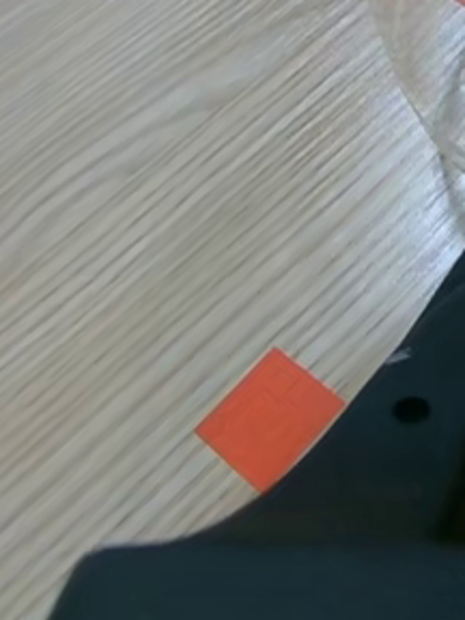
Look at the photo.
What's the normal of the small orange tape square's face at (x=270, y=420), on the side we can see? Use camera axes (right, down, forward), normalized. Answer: (-0.44, -0.40, -0.80)
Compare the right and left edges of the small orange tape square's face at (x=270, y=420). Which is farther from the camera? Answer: left
